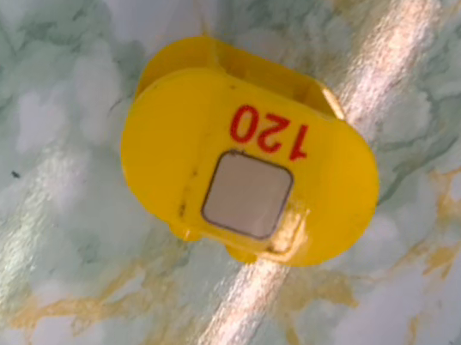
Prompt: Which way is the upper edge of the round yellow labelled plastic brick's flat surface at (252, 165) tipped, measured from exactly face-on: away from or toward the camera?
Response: Toward.

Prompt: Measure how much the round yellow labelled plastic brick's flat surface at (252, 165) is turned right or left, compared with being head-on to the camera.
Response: 7° right.

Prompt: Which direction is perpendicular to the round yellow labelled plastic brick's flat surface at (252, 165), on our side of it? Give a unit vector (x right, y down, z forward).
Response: x=0.07, y=0.42, z=-0.90

